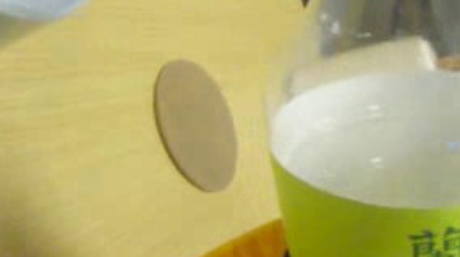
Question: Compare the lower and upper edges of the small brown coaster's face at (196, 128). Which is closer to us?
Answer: Lower.

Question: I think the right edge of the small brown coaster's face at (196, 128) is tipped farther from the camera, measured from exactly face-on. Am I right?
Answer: Yes.

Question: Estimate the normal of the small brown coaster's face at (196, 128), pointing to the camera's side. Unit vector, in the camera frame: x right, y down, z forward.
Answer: (0.88, -0.24, -0.40)

